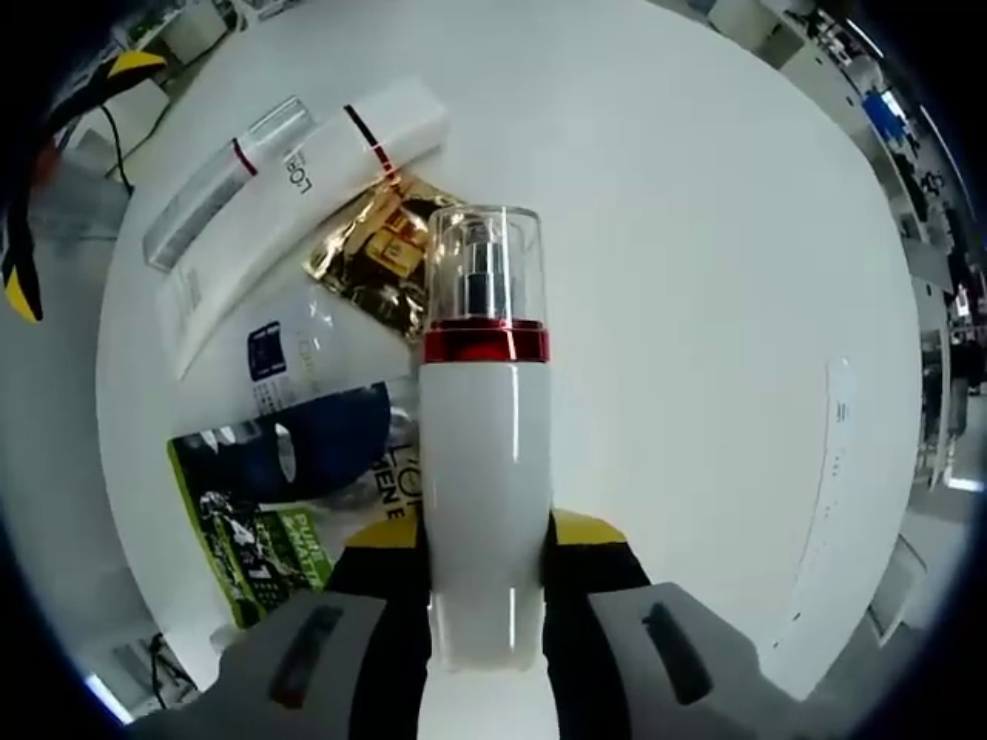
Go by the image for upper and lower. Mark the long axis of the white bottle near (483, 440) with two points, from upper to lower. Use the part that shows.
(482, 206) and (486, 669)

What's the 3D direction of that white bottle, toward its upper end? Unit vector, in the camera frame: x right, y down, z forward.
x=-0.01, y=-0.99, z=0.11

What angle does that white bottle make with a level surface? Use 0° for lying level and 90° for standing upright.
3 deg.

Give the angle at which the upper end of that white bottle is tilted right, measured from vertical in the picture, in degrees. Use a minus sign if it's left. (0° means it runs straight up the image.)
0

